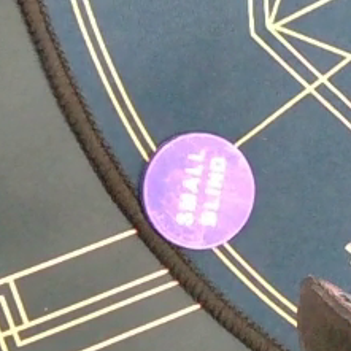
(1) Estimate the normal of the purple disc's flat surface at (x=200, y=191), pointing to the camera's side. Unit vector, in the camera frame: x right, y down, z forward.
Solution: [0.24, 0.01, -0.97]
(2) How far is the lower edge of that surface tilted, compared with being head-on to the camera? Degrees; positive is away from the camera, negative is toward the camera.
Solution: 2
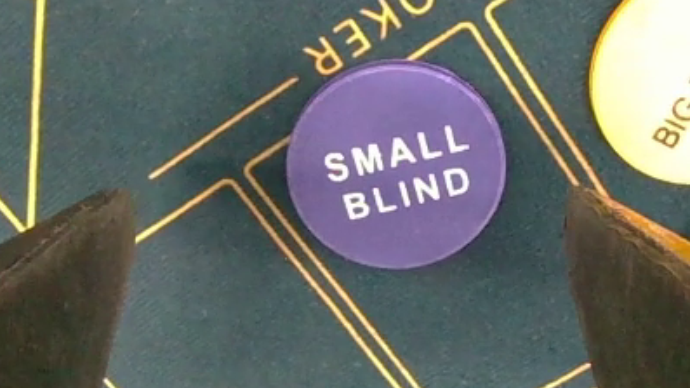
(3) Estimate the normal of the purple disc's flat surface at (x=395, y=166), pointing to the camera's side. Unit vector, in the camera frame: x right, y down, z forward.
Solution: [-0.03, 0.40, -0.92]
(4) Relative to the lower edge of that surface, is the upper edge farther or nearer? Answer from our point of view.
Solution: nearer
